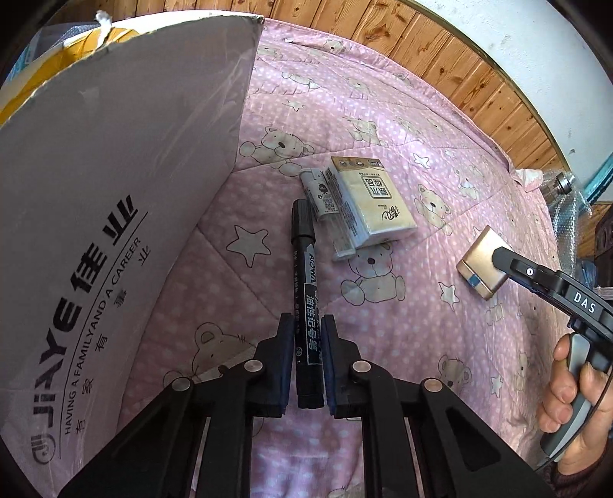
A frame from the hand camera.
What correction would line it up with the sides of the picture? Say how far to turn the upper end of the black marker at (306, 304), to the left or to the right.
turn it 3° to the right
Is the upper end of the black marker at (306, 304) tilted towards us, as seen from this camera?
no
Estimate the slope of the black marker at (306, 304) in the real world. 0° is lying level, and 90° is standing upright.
11°
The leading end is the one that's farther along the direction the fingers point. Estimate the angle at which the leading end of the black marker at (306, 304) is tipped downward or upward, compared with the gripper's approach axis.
40° upward
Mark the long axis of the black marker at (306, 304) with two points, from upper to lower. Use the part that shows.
(301, 198) and (312, 408)
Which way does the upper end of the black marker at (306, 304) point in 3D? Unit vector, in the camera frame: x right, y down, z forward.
(-0.05, -0.79, 0.61)
